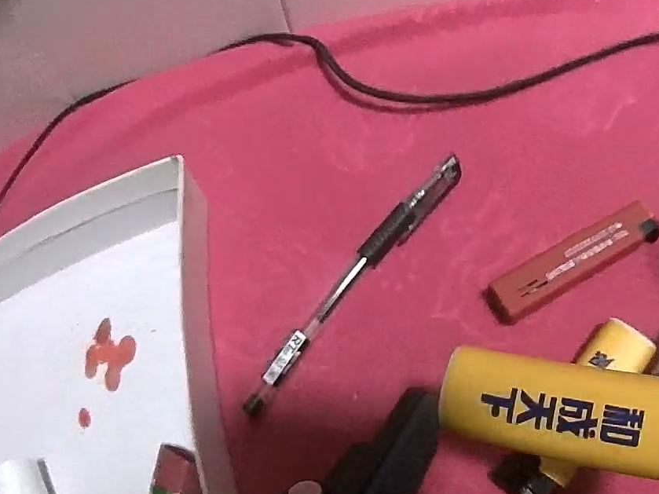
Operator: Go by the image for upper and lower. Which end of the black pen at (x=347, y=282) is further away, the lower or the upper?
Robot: Upper.
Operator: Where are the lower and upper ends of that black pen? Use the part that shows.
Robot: (x=245, y=412) and (x=461, y=161)
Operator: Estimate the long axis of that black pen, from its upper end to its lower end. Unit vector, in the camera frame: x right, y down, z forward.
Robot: x=-0.69, y=0.71, z=-0.15
